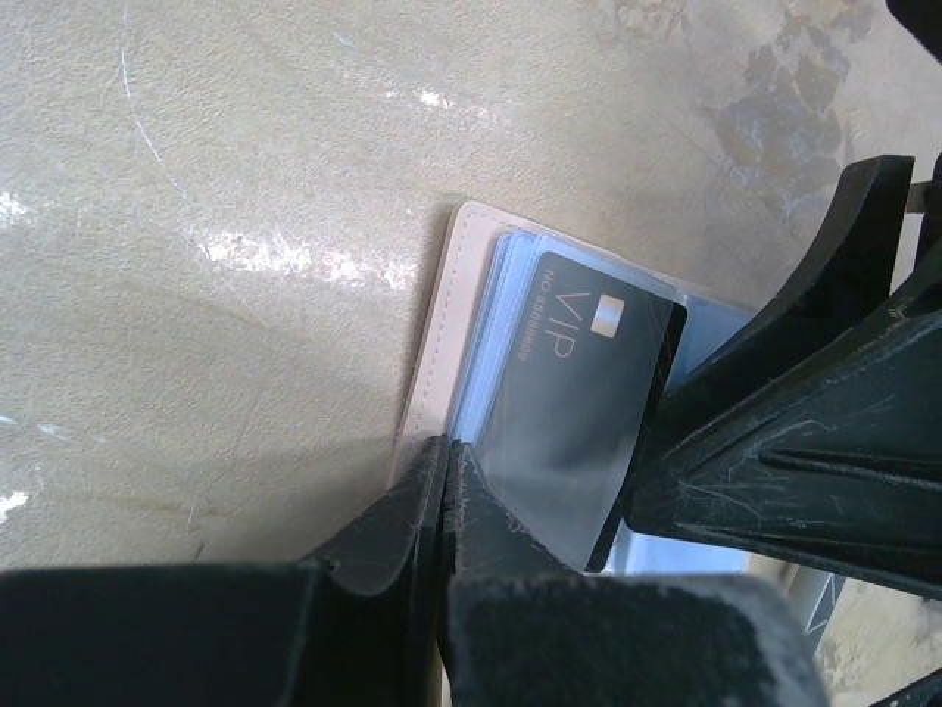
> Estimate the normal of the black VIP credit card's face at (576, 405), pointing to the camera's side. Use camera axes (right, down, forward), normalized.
(0.36, 0.11, -0.93)
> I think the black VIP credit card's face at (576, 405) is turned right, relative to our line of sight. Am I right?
yes
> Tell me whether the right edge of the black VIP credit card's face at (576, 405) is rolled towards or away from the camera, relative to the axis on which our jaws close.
away
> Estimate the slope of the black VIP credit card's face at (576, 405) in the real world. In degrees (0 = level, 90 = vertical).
9°
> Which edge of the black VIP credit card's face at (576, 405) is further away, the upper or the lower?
lower
